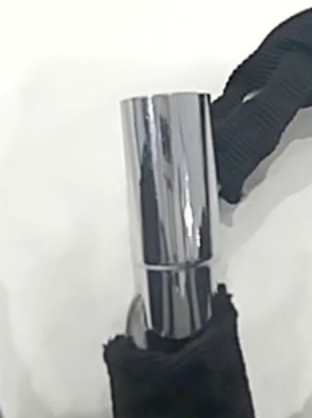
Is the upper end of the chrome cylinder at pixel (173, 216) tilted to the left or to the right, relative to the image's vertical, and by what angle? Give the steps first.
Ends: upper (167, 93); lower (178, 338)
Result: to the left by 3°
